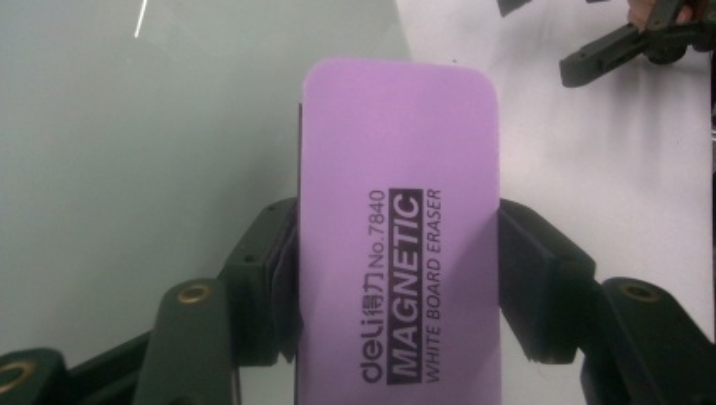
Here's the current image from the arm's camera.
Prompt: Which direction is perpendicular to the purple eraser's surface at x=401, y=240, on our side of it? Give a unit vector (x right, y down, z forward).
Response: (0.13, -0.18, -0.97)

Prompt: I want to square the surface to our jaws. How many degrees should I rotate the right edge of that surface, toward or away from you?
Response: Turn it 7 degrees toward me

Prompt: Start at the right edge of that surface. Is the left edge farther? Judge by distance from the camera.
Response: No

